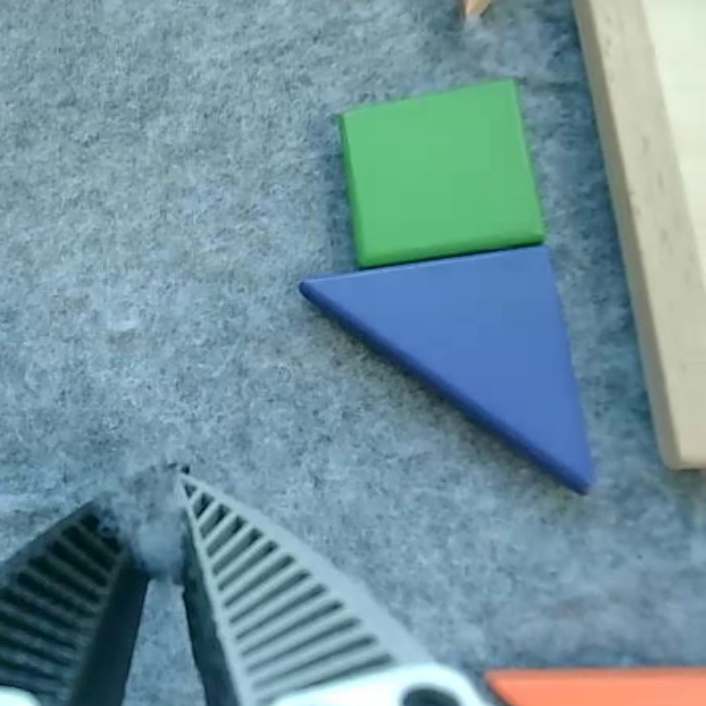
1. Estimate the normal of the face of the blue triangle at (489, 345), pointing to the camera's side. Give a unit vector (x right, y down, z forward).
(-0.05, -0.22, -0.97)
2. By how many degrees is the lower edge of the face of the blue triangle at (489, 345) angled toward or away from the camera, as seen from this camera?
Toward by 13 degrees
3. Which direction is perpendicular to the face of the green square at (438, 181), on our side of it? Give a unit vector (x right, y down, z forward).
(-0.05, -0.22, -0.97)
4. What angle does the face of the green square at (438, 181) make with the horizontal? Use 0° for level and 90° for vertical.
1 degree
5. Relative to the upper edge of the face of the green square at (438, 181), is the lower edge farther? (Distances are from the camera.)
Nope
